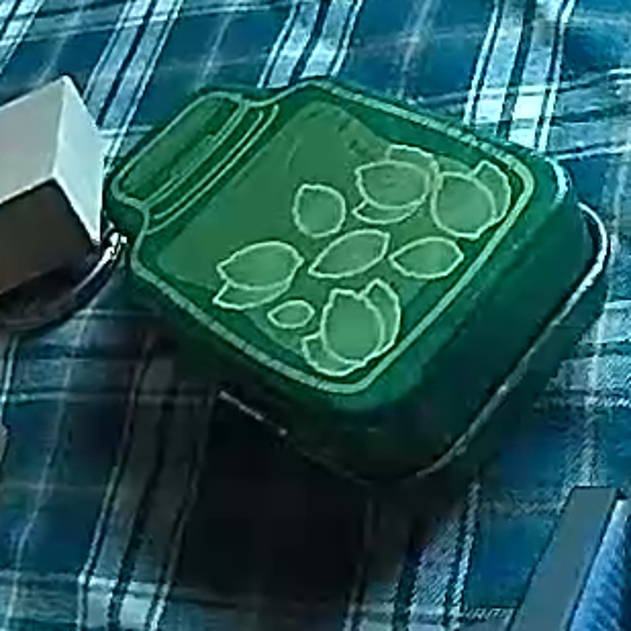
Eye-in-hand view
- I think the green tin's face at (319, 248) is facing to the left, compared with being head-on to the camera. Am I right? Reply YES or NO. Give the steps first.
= Normal (right, down, forward): x=-0.40, y=-0.56, z=-0.73
Result: YES
